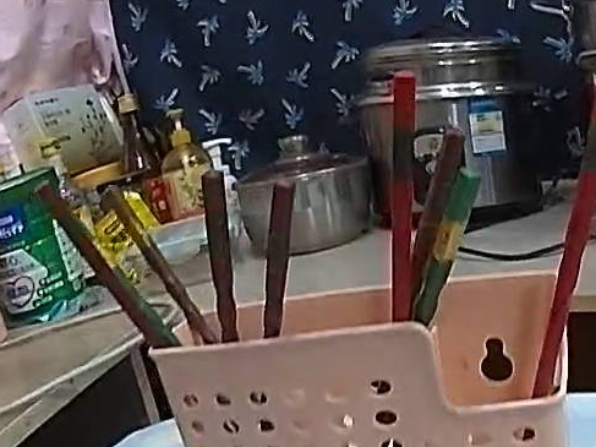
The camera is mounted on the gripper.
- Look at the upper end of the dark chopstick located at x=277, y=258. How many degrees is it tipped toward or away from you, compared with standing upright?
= 25 degrees toward.
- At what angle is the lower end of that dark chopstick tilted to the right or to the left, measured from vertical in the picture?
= 5 degrees left.
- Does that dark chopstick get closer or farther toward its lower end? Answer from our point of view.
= Farther.
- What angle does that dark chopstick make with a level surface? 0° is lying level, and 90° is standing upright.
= 61 degrees.
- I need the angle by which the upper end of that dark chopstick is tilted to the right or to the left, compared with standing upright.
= 16 degrees right.
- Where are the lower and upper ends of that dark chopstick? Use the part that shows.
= x=271, y=337 and x=284, y=179
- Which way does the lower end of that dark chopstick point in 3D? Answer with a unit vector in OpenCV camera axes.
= [-0.08, 0.84, 0.54]
